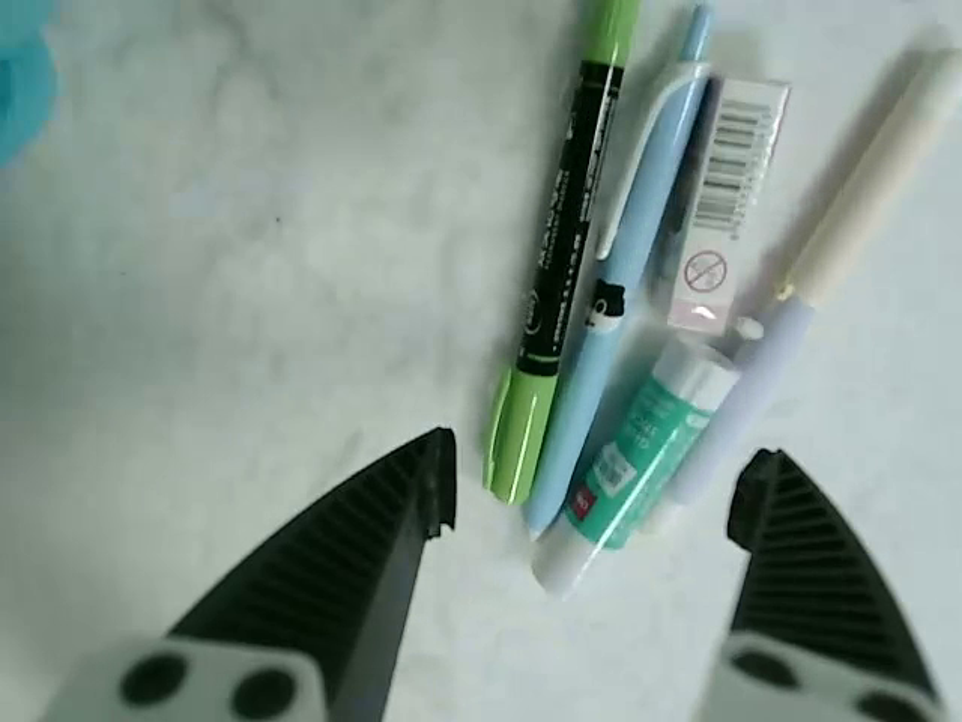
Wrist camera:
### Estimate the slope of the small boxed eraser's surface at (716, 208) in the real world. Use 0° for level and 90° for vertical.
3°.

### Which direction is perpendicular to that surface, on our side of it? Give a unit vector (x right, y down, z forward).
(-0.06, 0.32, -0.95)

